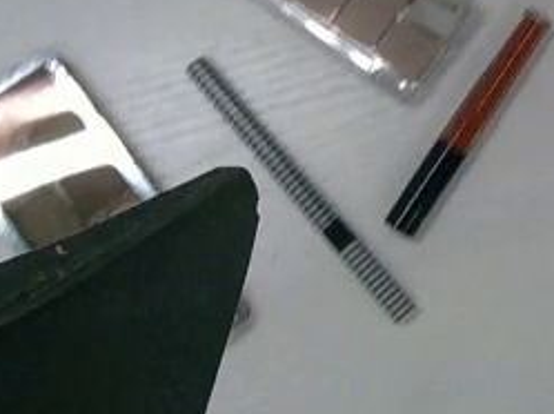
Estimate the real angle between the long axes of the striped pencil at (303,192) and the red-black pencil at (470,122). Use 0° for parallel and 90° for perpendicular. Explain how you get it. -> Ends: lower (410,318); upper (192,62)
Axis, upper to lower (right, down, forward): [0.63, 0.76, -0.18]
Other ends: upper (543,16); lower (396,230)
Other axis, lower to upper: [0.58, -0.82, 0.00]
Result: 75 deg.
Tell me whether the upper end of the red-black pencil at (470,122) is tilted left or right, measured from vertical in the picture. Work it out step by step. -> Ends: upper (543,16); lower (396,230)
Result: Right.
